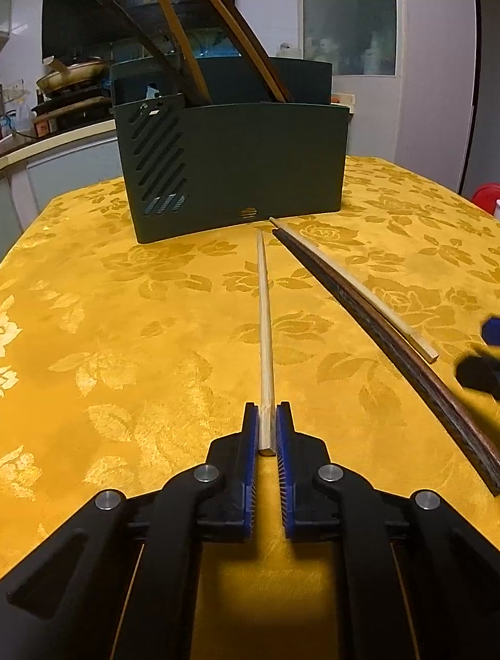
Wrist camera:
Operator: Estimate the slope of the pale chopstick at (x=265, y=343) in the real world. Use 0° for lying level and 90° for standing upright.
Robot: 1°
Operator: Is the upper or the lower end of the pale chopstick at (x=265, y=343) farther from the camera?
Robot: upper
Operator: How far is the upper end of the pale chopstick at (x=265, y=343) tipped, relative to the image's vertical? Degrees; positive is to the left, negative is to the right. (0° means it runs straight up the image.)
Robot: 2
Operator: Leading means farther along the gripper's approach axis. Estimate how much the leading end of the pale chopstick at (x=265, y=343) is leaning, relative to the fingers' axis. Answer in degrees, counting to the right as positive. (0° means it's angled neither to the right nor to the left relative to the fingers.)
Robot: -1
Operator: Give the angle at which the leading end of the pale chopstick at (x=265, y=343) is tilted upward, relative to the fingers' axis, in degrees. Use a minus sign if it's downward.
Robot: 28
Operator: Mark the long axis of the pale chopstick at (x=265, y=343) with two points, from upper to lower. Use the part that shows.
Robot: (x=261, y=230) and (x=268, y=455)
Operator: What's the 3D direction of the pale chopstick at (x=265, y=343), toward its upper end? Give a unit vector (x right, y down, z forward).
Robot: (0.01, -0.67, 0.74)
